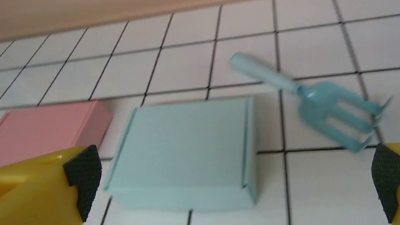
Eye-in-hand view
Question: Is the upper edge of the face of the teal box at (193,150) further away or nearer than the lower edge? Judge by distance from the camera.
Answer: further away

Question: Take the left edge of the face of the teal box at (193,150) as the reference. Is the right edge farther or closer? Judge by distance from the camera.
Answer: closer

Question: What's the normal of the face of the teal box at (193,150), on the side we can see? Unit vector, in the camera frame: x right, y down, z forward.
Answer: (-0.30, -0.60, -0.74)

